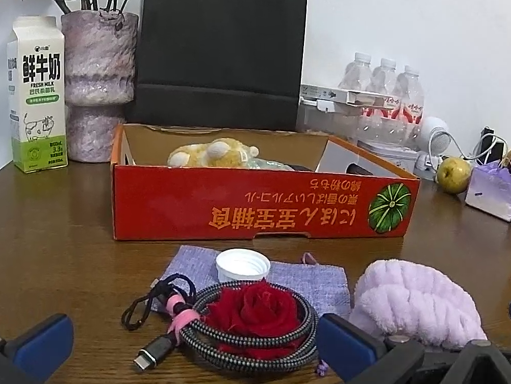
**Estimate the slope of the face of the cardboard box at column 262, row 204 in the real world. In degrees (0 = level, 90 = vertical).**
87°.

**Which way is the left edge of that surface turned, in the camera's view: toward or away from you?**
Toward me.

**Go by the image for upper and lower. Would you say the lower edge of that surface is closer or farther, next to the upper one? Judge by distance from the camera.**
Farther.

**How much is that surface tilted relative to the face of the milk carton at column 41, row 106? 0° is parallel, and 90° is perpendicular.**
31°.

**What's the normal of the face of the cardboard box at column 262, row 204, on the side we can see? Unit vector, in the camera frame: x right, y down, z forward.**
(0.29, 0.38, -0.88)

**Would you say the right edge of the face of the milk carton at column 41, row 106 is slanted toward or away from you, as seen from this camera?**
Away from me.

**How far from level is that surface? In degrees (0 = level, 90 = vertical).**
89°.

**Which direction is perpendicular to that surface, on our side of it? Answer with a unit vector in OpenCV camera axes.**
(0.74, 0.28, -0.61)

